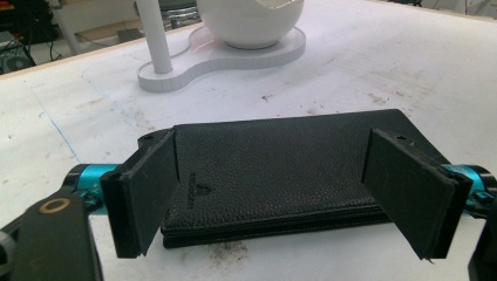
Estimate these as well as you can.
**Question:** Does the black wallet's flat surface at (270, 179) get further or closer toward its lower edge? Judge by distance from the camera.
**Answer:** Closer

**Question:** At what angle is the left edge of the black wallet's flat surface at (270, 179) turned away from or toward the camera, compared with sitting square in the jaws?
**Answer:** 0°

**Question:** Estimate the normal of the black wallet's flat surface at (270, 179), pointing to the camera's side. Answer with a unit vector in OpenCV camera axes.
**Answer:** (0.00, -0.75, -0.66)

